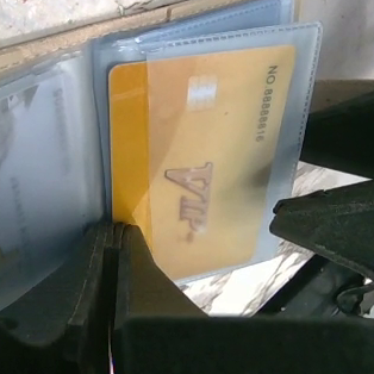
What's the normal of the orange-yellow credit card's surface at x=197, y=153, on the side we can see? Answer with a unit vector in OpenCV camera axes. [0.38, 0.56, -0.73]
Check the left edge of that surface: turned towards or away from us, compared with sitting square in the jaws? Towards
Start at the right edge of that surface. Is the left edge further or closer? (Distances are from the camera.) Closer
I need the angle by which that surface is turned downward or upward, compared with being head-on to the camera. 34 degrees down
